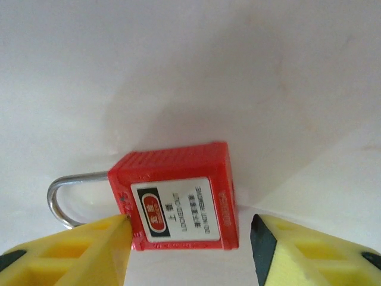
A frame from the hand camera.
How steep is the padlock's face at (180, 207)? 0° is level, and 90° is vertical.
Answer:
4°
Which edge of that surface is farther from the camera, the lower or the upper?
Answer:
Lower
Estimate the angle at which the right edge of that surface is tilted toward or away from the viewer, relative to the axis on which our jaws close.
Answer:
Toward by 6°
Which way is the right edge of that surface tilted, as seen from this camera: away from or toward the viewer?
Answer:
Toward
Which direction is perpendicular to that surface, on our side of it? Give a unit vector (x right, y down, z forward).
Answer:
x=-0.12, y=0.38, z=-0.92
